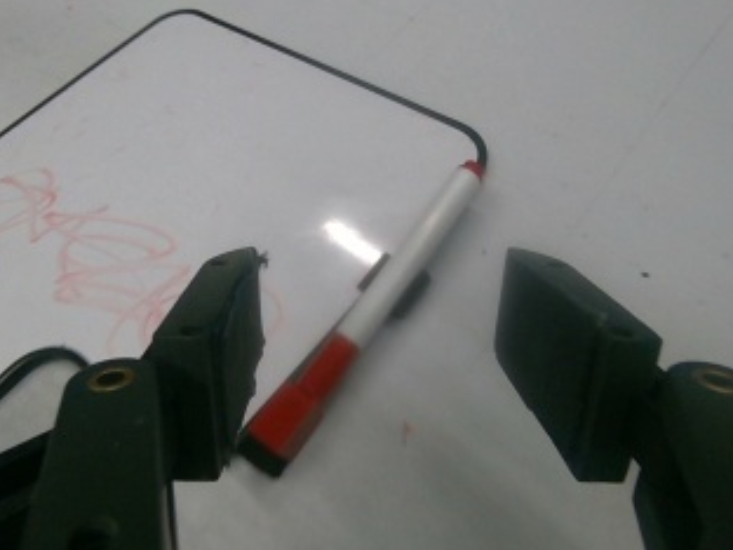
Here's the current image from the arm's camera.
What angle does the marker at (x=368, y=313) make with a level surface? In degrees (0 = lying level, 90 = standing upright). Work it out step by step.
Ends: lower (x=254, y=464); upper (x=480, y=164)
Axis, upper to lower (right, down, forward): x=-0.57, y=0.73, z=-0.39
Up: x=-0.09, y=-0.50, z=-0.86
Result: 1 degree

